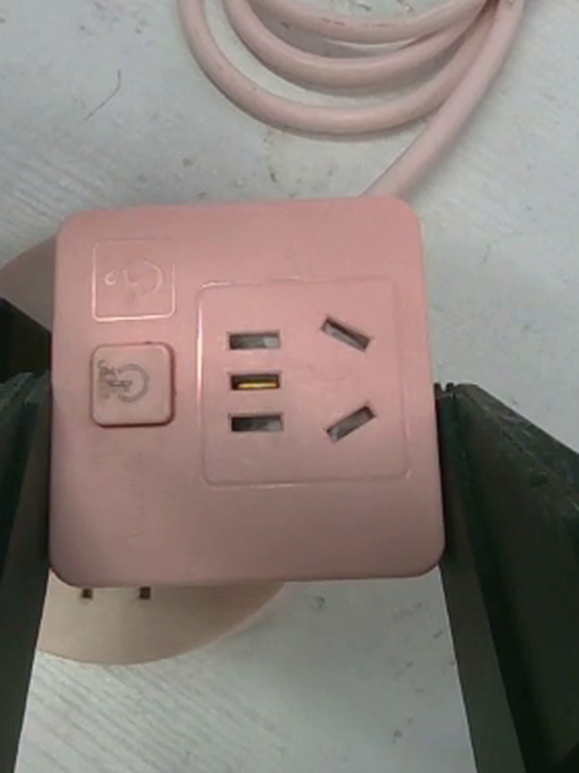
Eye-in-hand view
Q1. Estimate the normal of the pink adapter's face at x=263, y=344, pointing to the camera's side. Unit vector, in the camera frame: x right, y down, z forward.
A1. x=-0.03, y=-0.12, z=-0.99

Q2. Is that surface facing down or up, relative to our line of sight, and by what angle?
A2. 9 degrees up.

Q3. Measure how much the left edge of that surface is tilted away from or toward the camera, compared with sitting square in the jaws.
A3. 4 degrees away.

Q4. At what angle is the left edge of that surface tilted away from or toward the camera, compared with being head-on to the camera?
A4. 3 degrees away.

